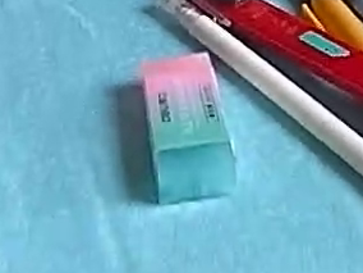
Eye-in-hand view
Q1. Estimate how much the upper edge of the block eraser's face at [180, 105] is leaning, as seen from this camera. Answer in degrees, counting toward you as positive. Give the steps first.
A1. Normal (right, down, forward): [-0.03, -0.75, -0.66]
Result: -51

